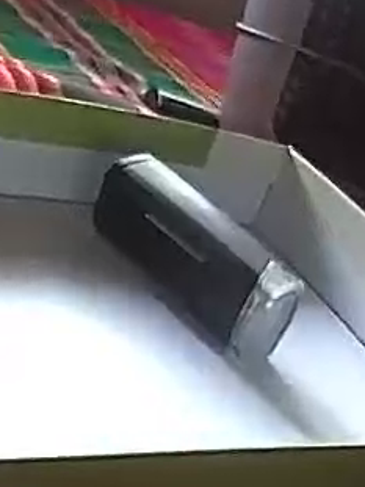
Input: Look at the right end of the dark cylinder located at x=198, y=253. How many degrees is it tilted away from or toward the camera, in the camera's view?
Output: 28 degrees toward
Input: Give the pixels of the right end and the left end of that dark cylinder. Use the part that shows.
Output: x=287, y=339 and x=106, y=171
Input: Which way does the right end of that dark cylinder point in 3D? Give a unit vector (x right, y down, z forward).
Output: (0.66, 0.59, -0.47)
